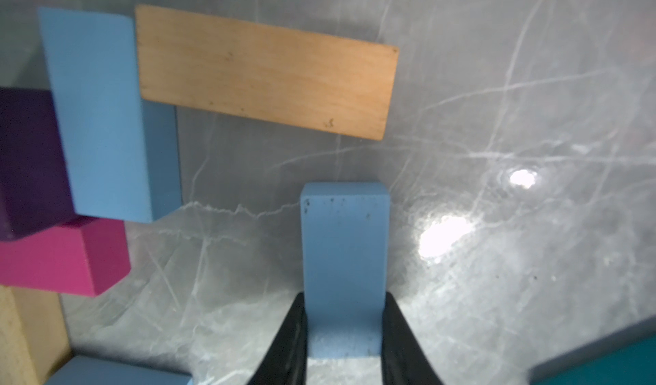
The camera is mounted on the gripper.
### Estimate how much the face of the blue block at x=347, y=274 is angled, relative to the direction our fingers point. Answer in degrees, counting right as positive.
1

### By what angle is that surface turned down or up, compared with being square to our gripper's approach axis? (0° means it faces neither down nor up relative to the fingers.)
14 degrees up

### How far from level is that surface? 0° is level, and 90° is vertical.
4 degrees

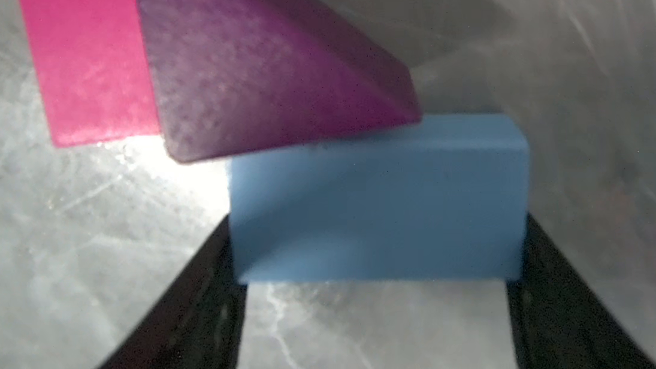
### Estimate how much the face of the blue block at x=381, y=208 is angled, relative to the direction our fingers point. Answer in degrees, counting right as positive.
1

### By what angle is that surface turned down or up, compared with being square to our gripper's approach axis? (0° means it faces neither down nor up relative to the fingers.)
21 degrees up

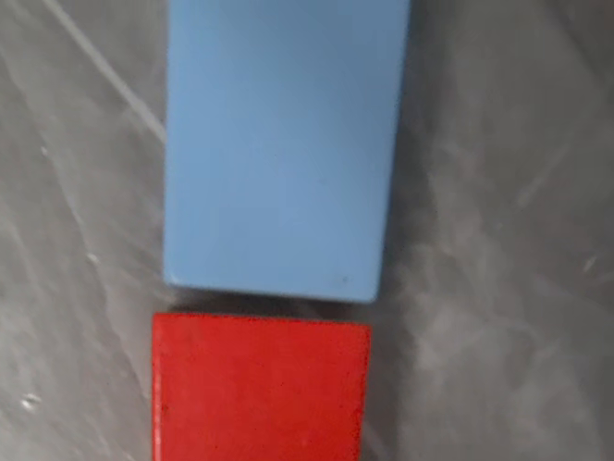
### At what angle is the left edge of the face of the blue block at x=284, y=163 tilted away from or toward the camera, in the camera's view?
9 degrees toward the camera

